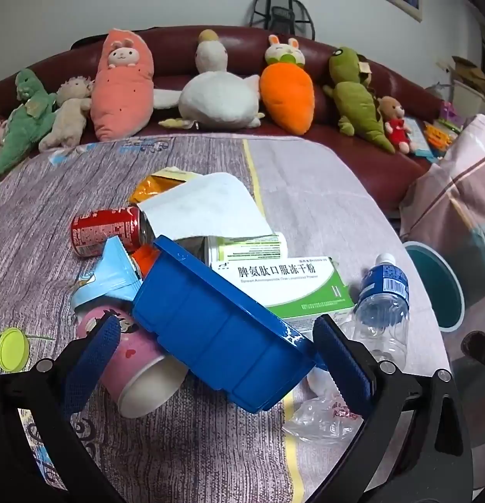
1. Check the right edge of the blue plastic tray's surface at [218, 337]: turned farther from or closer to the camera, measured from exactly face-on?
Closer.
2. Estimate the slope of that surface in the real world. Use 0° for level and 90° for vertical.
38 degrees.
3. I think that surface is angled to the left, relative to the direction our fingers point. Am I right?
Yes.
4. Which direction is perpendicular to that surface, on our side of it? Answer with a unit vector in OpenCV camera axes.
[-0.20, -0.13, -0.97]
